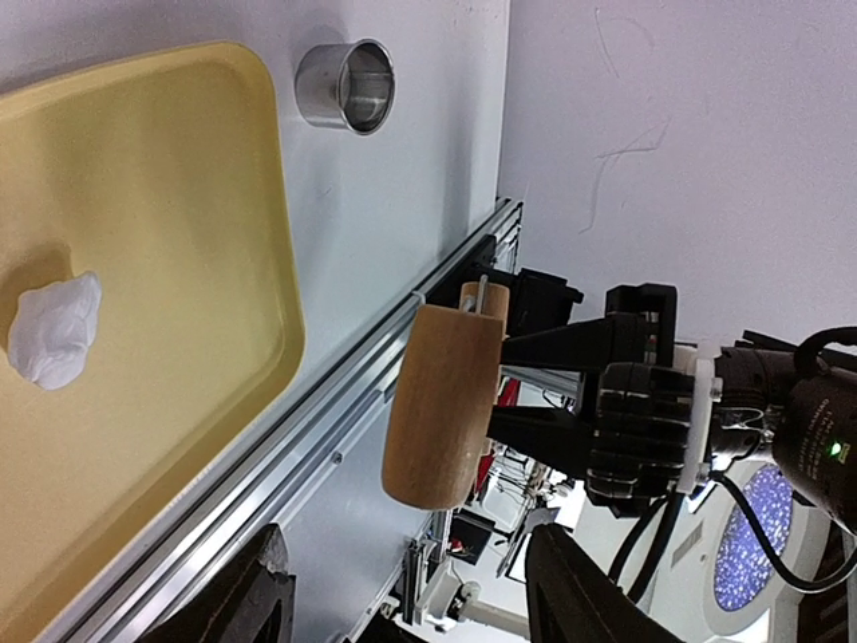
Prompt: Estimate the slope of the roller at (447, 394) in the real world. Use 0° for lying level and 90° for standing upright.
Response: 7 degrees

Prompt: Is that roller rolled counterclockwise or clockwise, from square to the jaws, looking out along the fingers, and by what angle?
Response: 13 degrees clockwise

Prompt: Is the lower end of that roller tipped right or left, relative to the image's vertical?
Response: left

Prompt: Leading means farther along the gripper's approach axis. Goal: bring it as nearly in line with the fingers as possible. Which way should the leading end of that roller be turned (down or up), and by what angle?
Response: turn it 62 degrees down

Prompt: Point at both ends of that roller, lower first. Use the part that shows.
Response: (423, 509) and (468, 279)

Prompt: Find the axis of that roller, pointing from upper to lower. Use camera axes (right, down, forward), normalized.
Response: x=-0.19, y=0.98, z=-0.04

